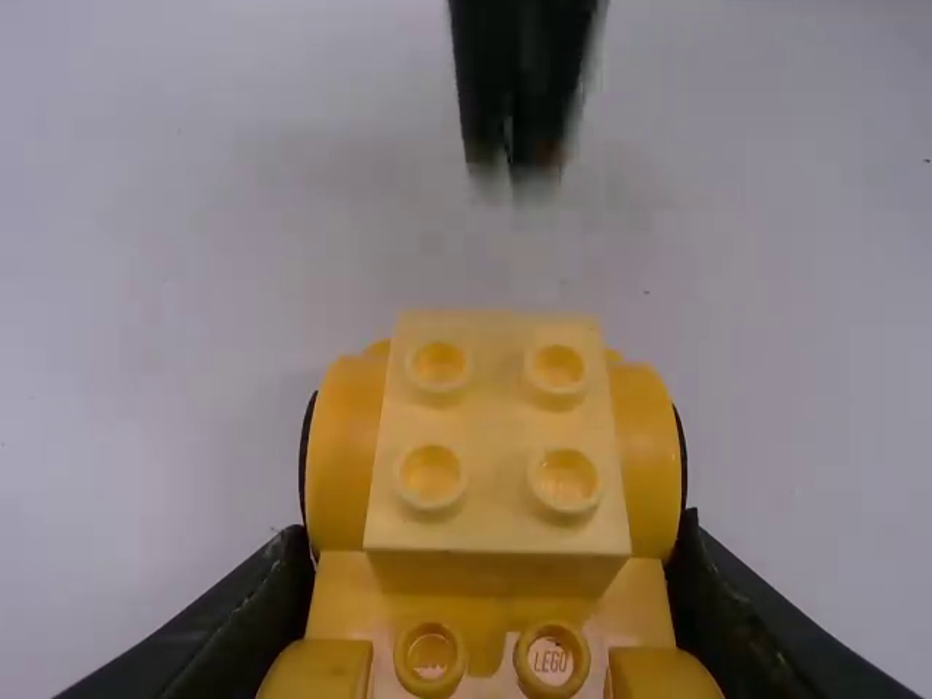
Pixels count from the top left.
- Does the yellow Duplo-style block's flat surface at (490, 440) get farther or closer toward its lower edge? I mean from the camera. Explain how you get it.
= Normal (right, down, forward): [0.05, -0.55, -0.83]
Result: Closer.
